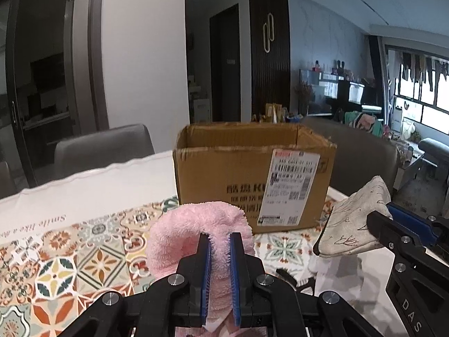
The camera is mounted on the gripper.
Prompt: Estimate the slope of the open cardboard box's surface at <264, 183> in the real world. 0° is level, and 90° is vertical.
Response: 89 degrees

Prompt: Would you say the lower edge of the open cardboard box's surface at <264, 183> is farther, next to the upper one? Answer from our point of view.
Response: Yes

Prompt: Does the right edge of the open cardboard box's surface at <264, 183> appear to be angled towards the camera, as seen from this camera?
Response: No

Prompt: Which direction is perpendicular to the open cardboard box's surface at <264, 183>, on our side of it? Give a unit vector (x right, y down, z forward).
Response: [0.08, 0.43, -0.90]

